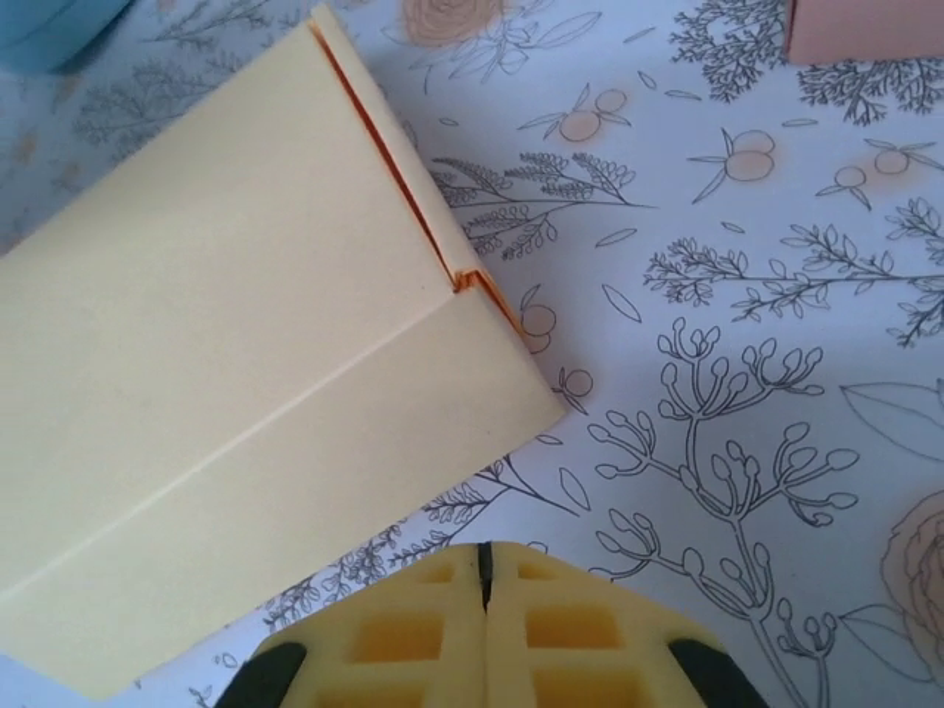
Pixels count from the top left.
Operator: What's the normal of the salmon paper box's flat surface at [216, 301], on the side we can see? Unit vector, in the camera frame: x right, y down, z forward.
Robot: x=-0.33, y=-0.30, z=-0.90
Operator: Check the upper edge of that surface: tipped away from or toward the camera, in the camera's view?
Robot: away
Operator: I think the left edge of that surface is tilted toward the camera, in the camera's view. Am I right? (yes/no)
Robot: no
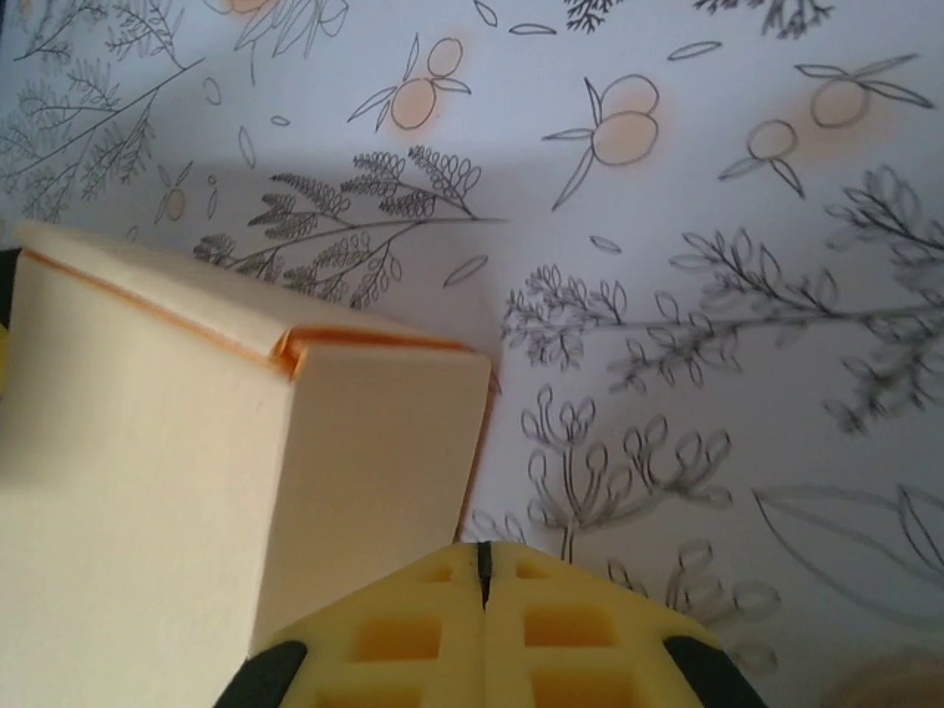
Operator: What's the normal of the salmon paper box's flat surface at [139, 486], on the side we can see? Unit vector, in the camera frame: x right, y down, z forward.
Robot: x=-0.57, y=-0.01, z=-0.82
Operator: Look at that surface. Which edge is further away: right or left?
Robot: left
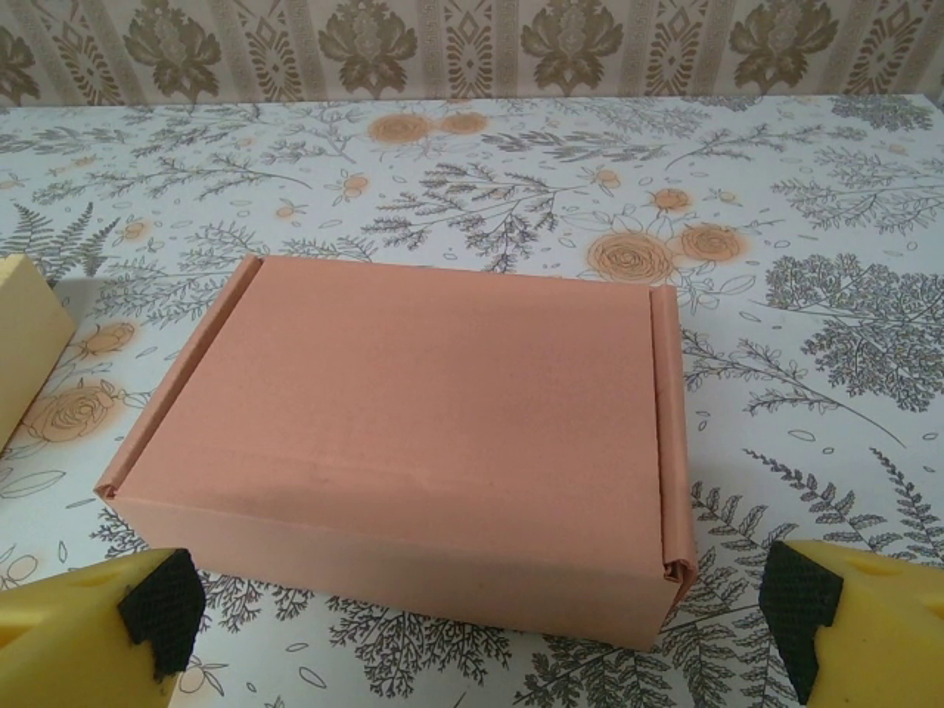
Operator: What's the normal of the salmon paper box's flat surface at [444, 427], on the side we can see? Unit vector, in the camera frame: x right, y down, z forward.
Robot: x=-0.04, y=-0.67, z=-0.74
